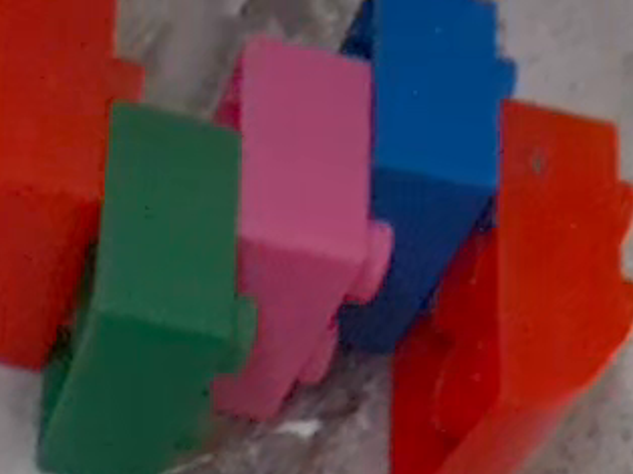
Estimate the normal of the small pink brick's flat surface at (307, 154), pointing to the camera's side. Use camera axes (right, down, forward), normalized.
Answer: (0.34, -0.64, -0.69)
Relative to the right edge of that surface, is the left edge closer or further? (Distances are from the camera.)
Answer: Closer
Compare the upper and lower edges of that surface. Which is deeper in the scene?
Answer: Upper
